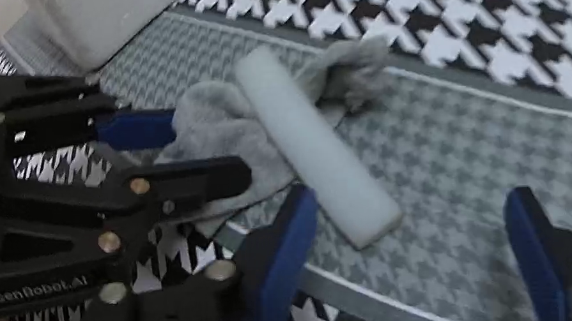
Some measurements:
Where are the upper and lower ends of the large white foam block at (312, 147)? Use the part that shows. (248, 53) and (381, 237)
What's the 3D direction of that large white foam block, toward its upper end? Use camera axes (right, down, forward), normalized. x=-0.49, y=-0.74, z=0.47
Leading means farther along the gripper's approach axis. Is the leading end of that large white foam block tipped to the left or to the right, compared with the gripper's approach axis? Left.
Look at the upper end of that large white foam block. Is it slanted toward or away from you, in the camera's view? Away.
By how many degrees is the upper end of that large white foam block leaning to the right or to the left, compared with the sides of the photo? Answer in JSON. {"direction": "left", "degrees": 36}
